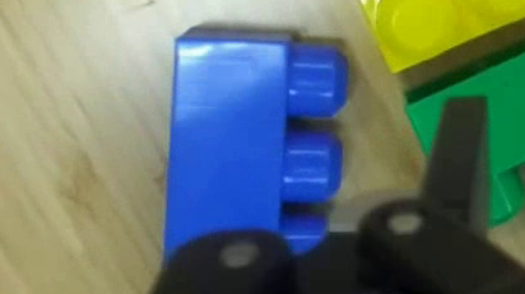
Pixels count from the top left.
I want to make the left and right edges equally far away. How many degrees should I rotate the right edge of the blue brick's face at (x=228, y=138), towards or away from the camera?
Turn it 8° away from the camera
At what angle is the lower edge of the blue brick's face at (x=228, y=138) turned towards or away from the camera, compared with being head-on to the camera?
13° away from the camera
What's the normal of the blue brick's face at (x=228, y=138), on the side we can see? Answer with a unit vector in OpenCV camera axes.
x=-0.11, y=0.23, z=-0.97
